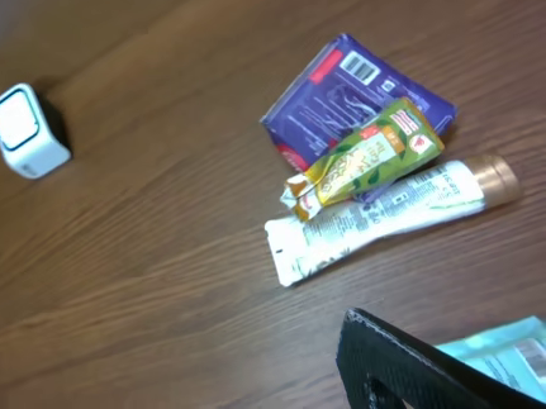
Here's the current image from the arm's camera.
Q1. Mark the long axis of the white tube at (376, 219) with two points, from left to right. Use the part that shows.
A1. (270, 259) and (509, 168)

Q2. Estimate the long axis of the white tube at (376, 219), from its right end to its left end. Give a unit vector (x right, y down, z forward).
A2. (-0.88, 0.42, 0.20)

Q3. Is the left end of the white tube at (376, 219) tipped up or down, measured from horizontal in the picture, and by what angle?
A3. Down by 21°

